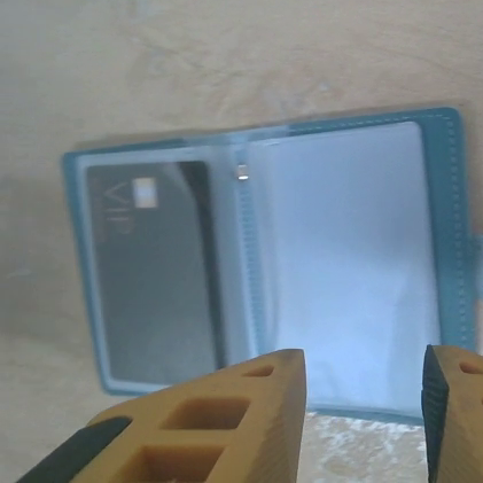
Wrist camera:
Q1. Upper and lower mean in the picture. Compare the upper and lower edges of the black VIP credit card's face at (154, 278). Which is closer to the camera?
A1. the upper edge

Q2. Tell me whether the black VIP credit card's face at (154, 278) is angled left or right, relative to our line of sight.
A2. left

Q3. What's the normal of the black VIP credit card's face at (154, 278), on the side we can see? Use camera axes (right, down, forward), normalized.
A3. x=-0.51, y=0.22, z=-0.83

